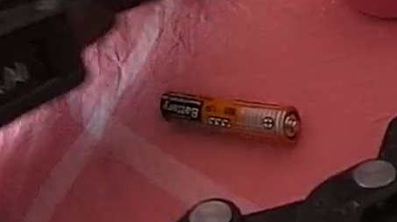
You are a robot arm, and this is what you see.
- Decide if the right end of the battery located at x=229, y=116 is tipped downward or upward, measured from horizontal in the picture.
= downward
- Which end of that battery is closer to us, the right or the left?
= the right end
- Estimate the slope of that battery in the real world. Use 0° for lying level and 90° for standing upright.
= 2 deg
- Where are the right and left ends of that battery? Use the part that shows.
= x=299, y=128 and x=160, y=102
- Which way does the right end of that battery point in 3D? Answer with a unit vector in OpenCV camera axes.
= (0.75, 0.12, -0.65)
